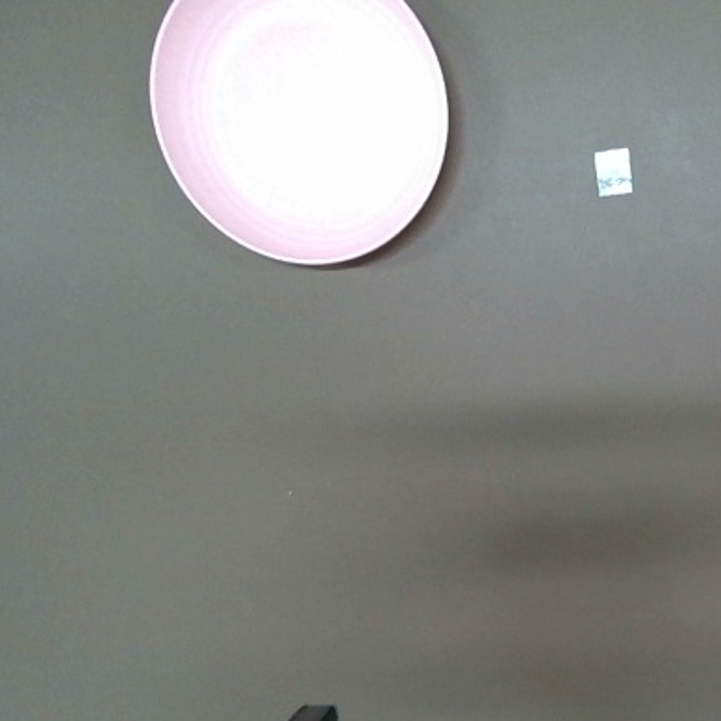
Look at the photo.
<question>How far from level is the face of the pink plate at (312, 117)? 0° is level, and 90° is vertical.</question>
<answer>1 deg.</answer>
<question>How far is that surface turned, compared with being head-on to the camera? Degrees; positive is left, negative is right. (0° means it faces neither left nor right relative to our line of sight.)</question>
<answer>22</answer>
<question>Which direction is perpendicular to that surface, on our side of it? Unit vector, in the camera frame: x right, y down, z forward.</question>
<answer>x=-0.33, y=0.11, z=-0.94</answer>
